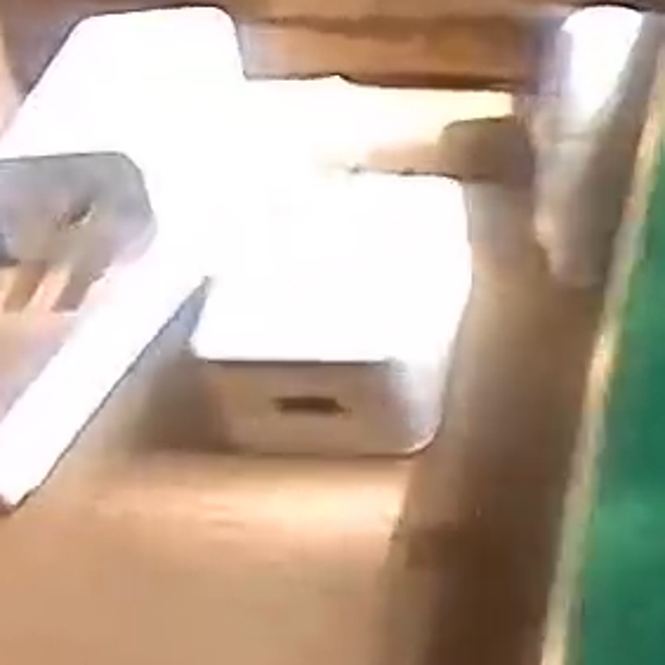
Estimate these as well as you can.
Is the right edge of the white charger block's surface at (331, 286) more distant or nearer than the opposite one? Nearer
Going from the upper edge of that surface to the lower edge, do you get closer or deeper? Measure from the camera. Closer
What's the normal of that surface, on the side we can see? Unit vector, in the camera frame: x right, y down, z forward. [-0.22, -0.73, -0.65]
